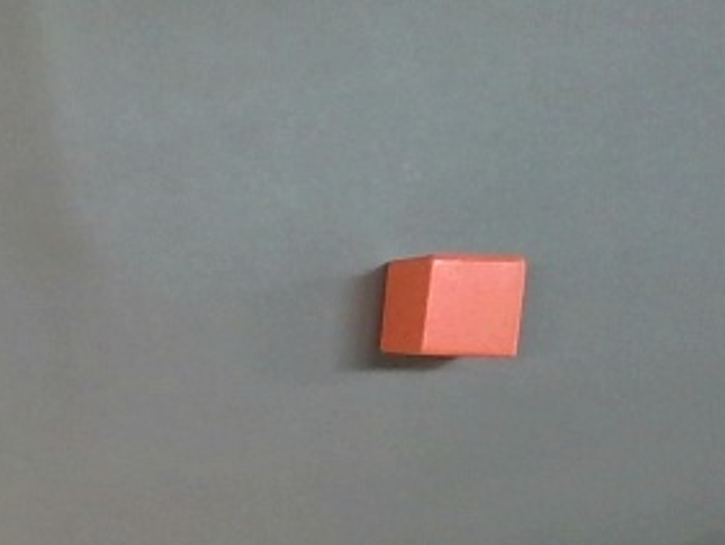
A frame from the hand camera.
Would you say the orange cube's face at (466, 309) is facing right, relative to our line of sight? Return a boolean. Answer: true
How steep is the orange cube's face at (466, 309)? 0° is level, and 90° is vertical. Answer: 5 deg
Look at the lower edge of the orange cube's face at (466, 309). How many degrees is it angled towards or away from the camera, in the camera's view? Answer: 5 deg towards
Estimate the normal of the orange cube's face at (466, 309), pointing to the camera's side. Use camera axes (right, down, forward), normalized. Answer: [0.38, -0.11, -0.92]
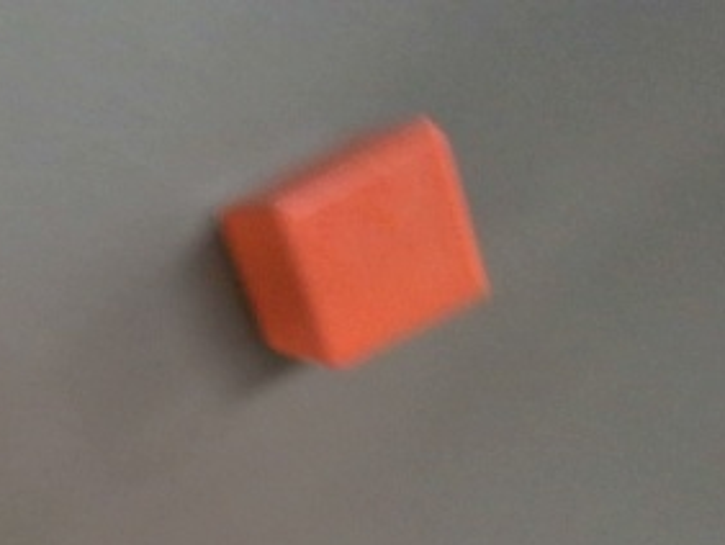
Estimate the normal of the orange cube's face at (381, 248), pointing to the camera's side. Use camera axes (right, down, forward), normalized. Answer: [0.40, 0.01, -0.92]
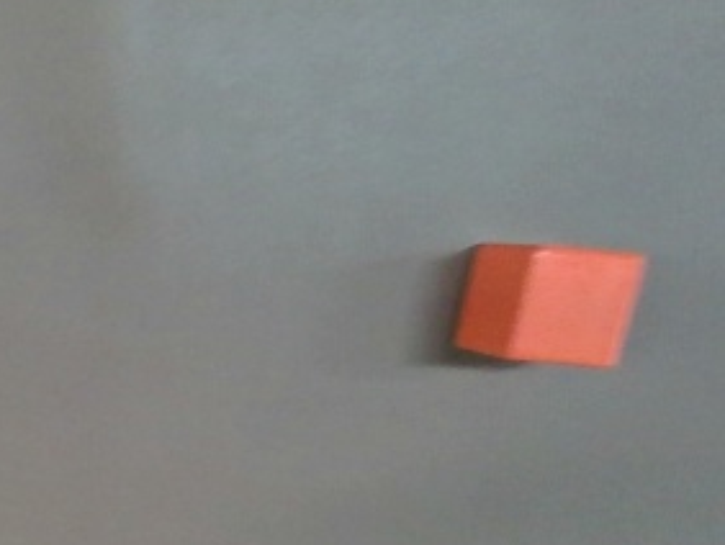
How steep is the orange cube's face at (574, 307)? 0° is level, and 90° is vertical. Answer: 5 deg
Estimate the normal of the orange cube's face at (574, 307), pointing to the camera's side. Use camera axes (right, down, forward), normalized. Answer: [0.38, 0.00, -0.93]
